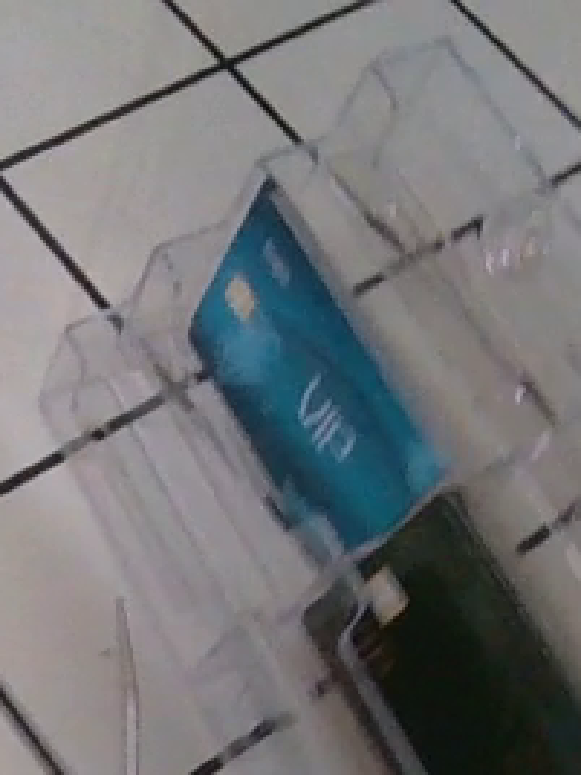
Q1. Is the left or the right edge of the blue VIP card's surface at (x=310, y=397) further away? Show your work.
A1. Normal (right, down, forward): x=-0.77, y=0.12, z=-0.63
Result: The left edge.

